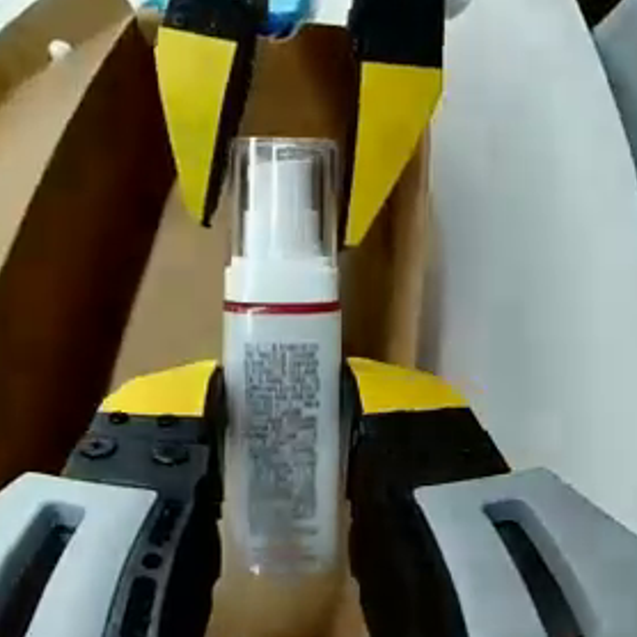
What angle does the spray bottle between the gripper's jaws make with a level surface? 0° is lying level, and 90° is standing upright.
20 deg
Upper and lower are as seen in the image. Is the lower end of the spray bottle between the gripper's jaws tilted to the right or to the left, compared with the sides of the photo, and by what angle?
0 deg
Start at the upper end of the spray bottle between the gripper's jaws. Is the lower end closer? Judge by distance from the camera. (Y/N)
N
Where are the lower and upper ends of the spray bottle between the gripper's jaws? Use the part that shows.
[285, 576] and [286, 137]
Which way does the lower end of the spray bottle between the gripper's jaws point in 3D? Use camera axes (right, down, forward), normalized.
(0.00, 1.00, 0.09)
